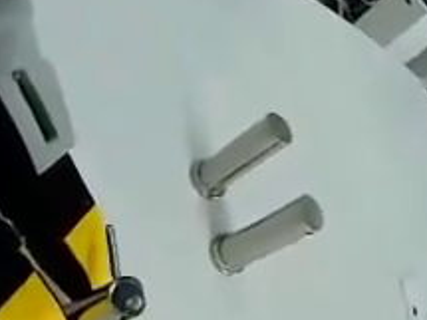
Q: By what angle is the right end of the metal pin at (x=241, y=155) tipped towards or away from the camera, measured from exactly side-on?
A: 34° towards
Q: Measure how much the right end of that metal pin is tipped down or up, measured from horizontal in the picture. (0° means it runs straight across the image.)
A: 35° up
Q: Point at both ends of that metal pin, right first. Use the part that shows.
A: (x=287, y=123) and (x=195, y=187)
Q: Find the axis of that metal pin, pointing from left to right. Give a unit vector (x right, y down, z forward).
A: [0.65, -0.46, -0.60]
